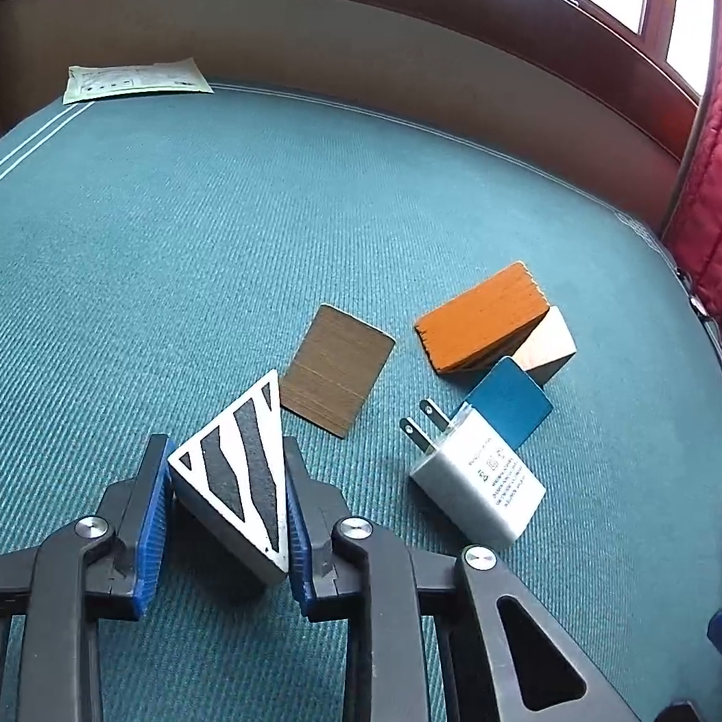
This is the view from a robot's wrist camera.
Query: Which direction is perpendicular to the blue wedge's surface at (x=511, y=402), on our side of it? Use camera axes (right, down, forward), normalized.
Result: [-0.20, -0.14, -0.97]
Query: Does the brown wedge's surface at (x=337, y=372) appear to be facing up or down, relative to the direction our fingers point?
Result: Up.
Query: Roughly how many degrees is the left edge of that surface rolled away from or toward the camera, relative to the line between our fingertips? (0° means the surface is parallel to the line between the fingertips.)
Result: 19° away.
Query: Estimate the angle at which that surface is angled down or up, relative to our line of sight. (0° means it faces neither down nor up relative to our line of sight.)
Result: 4° down.
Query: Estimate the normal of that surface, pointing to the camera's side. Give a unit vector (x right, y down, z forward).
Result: [0.01, 0.05, -1.00]
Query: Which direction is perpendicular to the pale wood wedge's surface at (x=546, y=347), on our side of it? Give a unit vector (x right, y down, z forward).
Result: [-0.39, -0.52, -0.76]
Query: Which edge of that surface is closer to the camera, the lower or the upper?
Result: Lower.
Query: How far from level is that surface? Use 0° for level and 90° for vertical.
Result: 42°.
